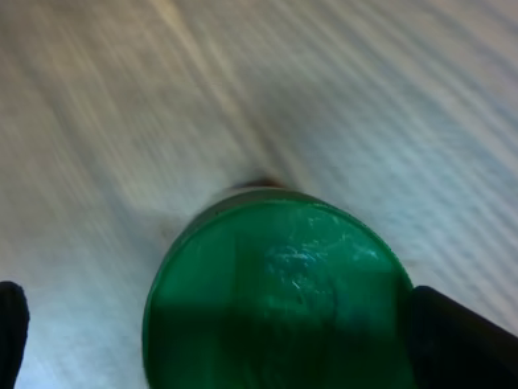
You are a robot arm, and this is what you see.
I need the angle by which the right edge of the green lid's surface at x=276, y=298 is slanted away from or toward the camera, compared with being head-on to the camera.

6 degrees away

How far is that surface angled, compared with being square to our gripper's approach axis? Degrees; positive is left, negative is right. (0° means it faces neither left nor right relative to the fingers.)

2

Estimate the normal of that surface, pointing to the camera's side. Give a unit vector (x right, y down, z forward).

(0.06, 0.05, -1.00)

